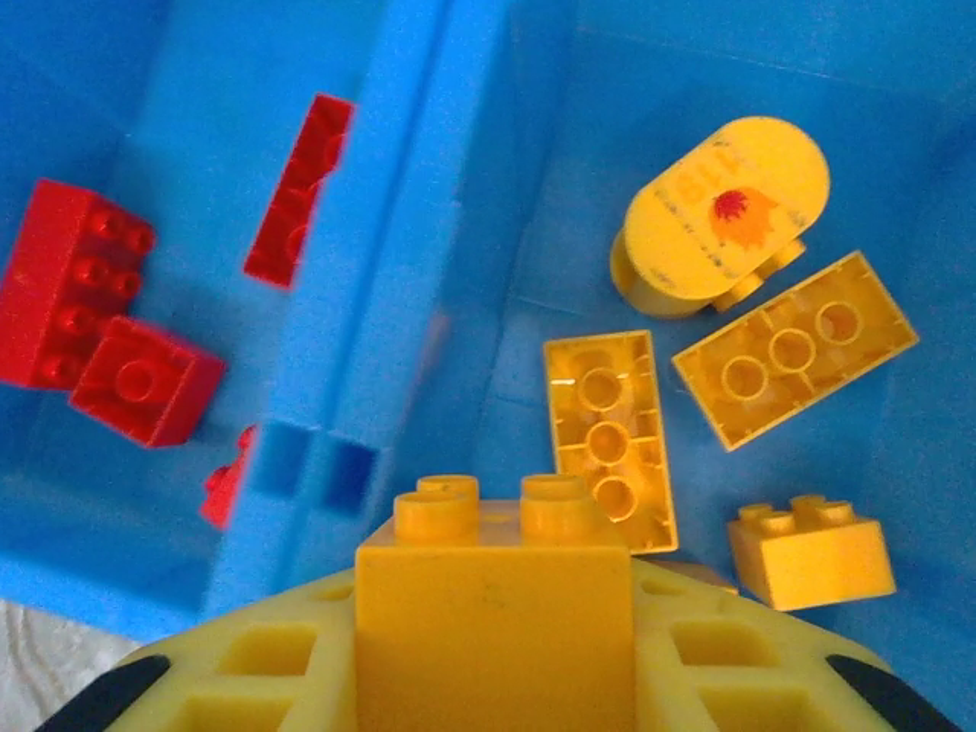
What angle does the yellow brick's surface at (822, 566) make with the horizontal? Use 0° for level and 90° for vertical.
2°.
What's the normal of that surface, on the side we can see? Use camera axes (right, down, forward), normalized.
[-0.11, -0.08, -0.99]
